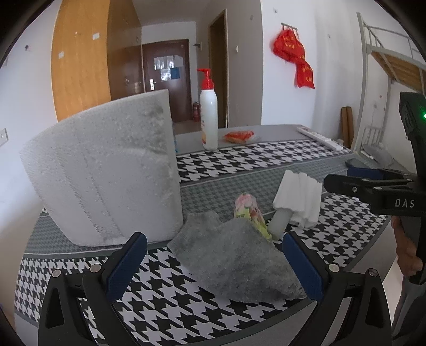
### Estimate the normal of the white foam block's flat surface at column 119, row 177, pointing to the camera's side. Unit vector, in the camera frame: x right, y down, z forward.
(0.24, 0.50, -0.83)

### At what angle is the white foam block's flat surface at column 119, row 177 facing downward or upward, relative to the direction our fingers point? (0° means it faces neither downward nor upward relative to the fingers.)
20° down.

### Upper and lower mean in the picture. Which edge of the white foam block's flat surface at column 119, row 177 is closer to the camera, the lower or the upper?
Upper.

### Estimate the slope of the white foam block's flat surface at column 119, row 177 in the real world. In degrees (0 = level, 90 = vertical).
90°.

